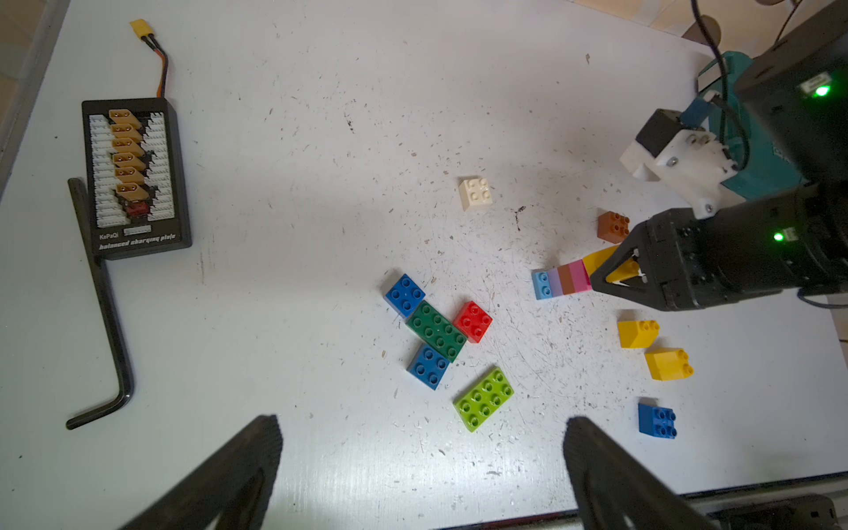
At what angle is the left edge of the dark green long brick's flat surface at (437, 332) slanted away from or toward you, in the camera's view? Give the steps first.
Normal (right, down, forward): [0.16, -0.21, -0.96]
Result: 12 deg toward
